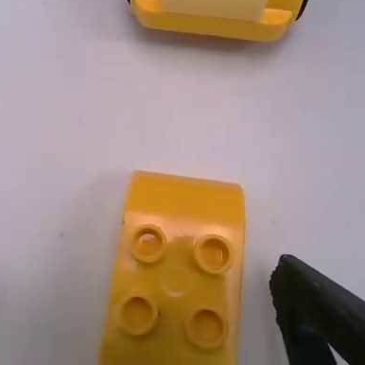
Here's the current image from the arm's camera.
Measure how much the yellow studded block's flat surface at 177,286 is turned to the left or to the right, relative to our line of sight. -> 3 deg to the right
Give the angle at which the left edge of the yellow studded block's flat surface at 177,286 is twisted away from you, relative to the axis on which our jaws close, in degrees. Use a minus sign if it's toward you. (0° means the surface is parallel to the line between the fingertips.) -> 4
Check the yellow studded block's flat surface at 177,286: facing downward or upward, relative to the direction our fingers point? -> Upward
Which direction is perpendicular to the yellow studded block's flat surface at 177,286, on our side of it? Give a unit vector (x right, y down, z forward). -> [0.07, -0.22, -0.97]
